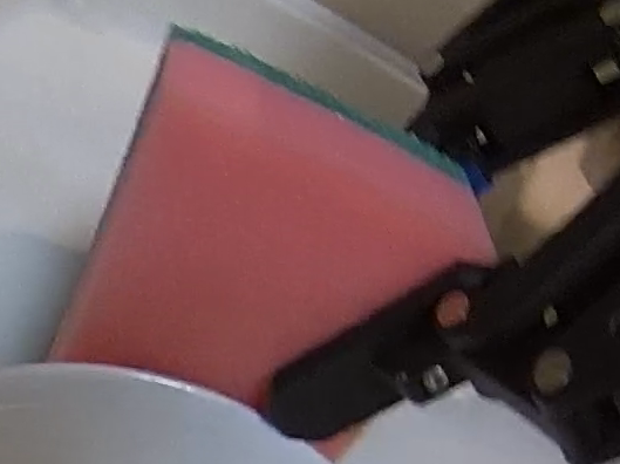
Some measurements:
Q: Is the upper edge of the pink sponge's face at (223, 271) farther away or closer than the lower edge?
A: closer
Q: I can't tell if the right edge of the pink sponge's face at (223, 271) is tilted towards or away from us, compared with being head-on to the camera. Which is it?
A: towards us
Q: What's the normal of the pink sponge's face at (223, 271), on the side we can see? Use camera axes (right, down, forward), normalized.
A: [-0.20, 0.46, -0.87]
